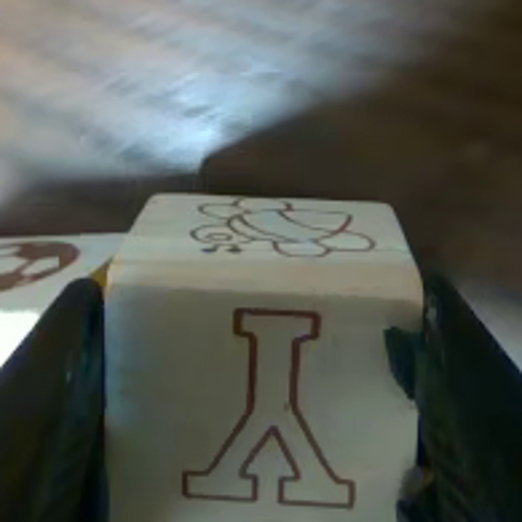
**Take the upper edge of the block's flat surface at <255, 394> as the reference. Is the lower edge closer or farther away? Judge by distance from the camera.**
Farther away

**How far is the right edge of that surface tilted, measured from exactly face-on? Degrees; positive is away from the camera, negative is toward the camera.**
-2

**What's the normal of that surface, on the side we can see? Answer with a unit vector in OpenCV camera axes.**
[-0.02, 0.18, -0.98]

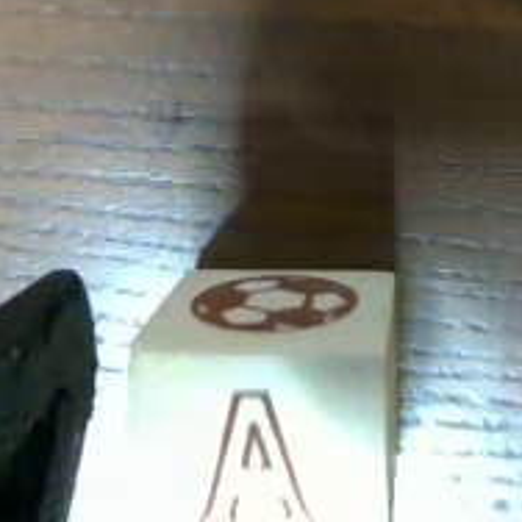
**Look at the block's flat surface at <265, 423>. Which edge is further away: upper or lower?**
The lower edge

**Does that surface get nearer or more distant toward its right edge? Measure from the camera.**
Nearer

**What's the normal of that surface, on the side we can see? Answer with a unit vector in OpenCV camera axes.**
[-0.16, 0.31, -0.94]

